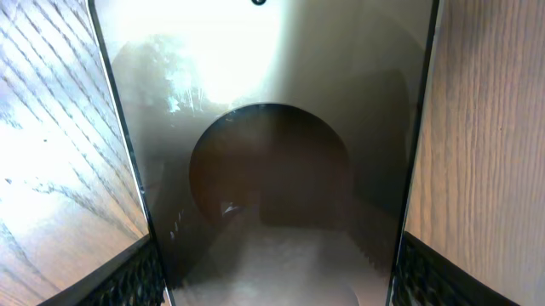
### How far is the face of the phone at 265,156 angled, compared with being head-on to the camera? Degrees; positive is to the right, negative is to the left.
-5

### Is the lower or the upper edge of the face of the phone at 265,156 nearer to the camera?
upper

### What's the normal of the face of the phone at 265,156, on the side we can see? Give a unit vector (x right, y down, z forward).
[-0.05, 0.37, -0.93]

